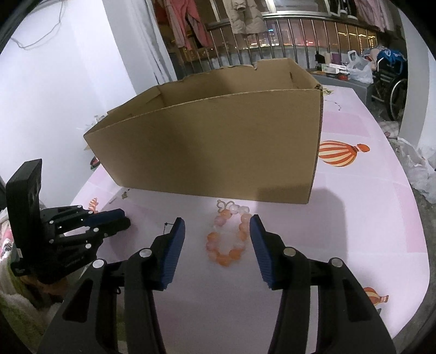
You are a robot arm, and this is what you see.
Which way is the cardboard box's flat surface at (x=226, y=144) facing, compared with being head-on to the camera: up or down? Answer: Down
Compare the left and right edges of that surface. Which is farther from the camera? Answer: Left
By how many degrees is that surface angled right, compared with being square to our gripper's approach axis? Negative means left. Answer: -21
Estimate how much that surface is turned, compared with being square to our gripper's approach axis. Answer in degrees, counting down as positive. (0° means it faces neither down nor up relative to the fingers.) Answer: 37
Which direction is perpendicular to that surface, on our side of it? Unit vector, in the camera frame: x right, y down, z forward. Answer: x=-0.29, y=0.73, z=-0.61
